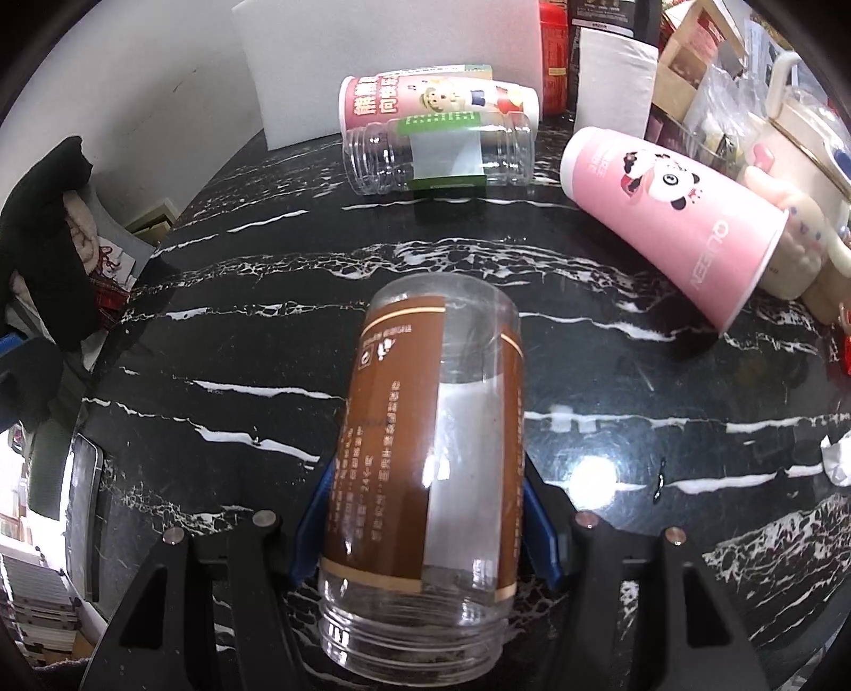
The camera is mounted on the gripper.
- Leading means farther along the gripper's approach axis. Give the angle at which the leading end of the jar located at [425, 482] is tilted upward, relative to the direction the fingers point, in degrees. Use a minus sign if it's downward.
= 51
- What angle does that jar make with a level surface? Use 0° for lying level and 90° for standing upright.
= 2 deg
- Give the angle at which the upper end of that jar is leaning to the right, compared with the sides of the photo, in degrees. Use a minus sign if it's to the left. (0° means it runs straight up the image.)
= 4
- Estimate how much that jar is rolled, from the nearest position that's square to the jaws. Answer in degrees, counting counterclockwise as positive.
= -5
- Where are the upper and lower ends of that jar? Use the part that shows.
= [438, 272] and [409, 685]
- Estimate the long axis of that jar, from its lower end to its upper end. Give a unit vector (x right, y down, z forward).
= (0.07, -0.88, 0.47)
